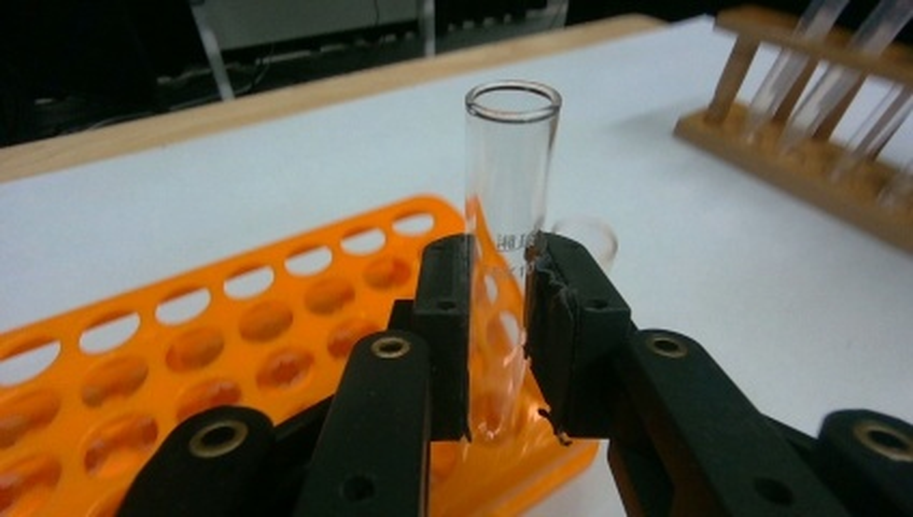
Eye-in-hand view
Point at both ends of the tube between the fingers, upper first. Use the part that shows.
(519, 82) and (486, 442)
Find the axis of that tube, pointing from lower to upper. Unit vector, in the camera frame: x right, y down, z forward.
(0.02, -0.84, -0.54)
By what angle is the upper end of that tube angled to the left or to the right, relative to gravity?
1 degree left
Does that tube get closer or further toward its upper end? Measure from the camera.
Closer
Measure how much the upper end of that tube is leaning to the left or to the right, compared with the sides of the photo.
5 degrees right
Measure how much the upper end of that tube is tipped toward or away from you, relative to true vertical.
11 degrees away
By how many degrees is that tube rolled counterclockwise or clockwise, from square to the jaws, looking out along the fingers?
1 degree CW
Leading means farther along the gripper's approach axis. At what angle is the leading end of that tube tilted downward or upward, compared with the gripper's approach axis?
75 degrees down
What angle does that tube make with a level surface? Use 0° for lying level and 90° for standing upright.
79 degrees
